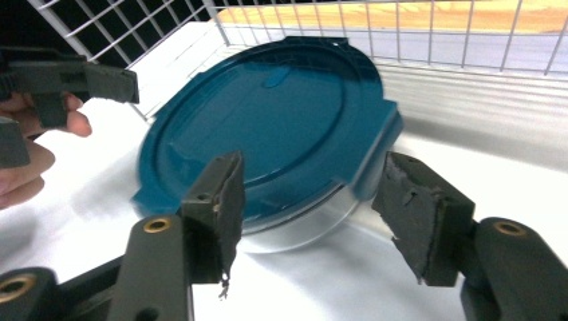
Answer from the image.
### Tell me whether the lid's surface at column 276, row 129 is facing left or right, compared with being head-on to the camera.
left

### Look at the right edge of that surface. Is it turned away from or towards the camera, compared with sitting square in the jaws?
towards the camera

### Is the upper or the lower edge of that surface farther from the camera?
the upper edge

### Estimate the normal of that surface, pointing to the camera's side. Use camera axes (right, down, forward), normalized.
(-0.32, -0.61, -0.73)

